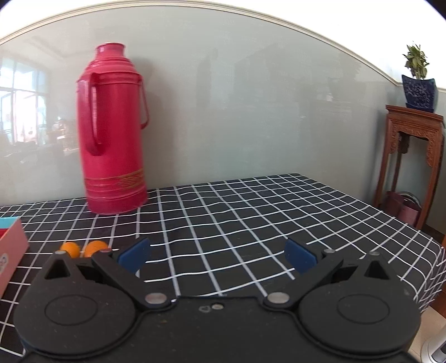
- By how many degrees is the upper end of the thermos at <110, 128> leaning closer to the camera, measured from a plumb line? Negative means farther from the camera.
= 1
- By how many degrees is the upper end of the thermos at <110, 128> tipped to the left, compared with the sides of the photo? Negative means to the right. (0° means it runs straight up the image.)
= 1
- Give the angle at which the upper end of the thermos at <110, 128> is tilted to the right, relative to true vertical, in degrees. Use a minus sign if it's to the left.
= 2
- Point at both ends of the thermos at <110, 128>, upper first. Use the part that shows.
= <114, 42> and <117, 214>
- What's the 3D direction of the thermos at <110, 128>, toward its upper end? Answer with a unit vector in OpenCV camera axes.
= (0.06, -0.95, -0.31)
